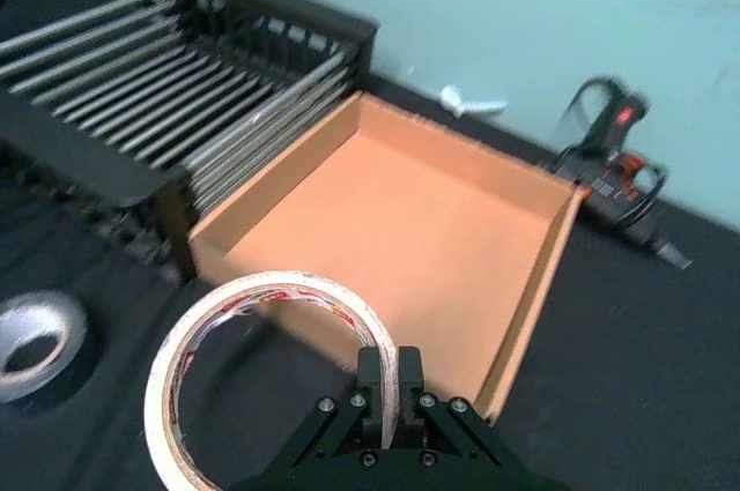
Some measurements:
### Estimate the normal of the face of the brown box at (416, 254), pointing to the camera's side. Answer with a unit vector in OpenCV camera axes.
(0.11, -0.63, -0.77)

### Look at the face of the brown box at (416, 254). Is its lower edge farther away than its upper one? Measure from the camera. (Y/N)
N

